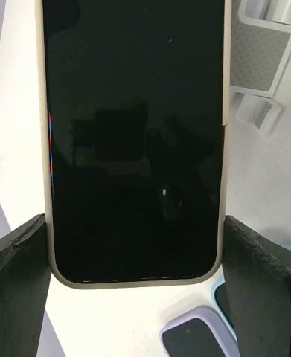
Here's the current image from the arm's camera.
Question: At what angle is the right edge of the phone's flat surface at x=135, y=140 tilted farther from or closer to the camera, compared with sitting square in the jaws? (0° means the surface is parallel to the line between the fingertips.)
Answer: farther from the camera by 2 degrees

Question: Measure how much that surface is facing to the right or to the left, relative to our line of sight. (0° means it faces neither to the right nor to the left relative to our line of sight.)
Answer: to the right by 1 degree

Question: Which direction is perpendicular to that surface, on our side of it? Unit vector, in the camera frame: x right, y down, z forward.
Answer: [0.05, 0.22, -0.97]

